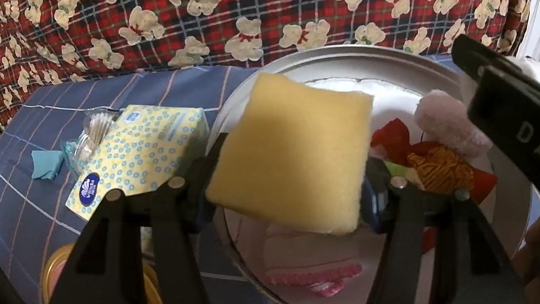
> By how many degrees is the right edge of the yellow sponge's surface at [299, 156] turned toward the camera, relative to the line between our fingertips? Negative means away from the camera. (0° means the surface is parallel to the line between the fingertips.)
0
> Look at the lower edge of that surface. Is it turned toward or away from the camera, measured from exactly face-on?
Toward the camera.
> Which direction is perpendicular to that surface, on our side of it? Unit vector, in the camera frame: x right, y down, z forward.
(-0.05, -0.41, -0.91)
